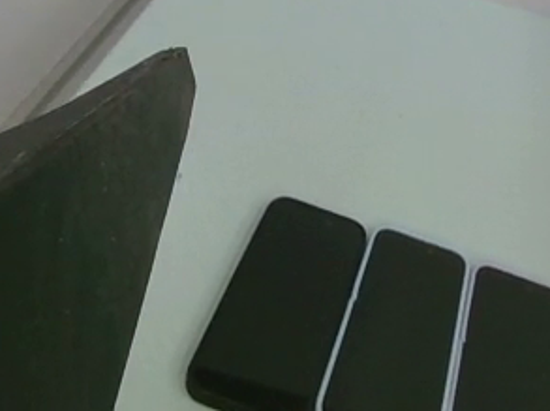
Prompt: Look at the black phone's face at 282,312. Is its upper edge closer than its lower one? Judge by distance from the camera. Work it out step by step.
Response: Normal (right, down, forward): x=0.16, y=-0.63, z=-0.76
Result: nope

